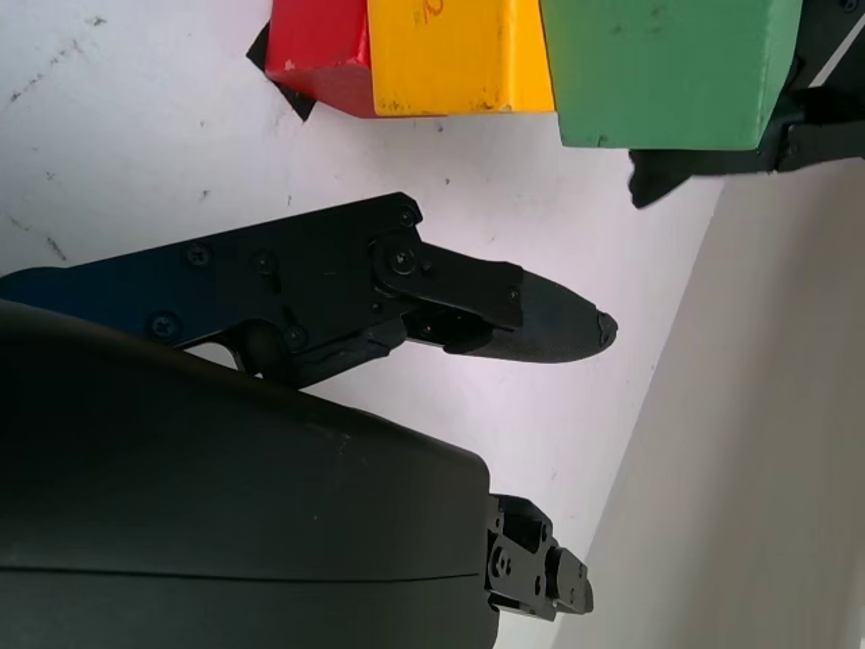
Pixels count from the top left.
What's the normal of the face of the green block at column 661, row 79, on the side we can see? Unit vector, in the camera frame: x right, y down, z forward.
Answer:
x=-0.53, y=0.63, z=-0.57
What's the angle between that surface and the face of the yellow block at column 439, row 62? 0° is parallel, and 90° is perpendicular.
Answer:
20°
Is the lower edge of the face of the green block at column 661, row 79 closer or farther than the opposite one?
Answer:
farther
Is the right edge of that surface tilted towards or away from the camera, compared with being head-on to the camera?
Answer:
towards
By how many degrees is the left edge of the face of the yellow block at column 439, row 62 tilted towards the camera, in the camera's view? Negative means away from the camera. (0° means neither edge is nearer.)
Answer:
-40
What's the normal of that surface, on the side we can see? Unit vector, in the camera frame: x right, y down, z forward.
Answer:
x=-0.65, y=0.32, z=-0.69
